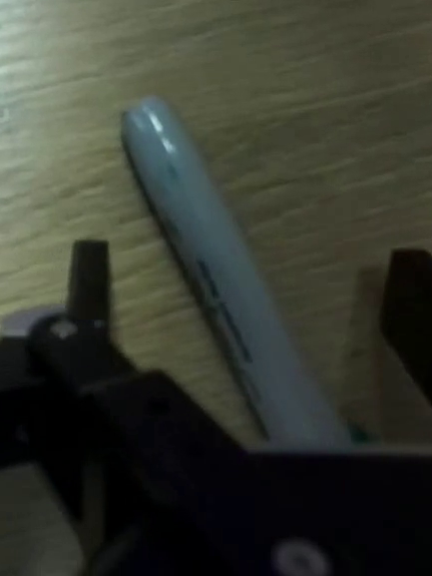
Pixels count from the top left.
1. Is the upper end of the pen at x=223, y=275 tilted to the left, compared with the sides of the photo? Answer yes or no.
yes
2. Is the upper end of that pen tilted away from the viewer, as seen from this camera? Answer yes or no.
no
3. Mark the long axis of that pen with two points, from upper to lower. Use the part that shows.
x=140, y=102 and x=313, y=461
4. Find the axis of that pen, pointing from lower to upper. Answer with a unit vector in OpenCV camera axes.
(-0.42, -0.90, -0.14)
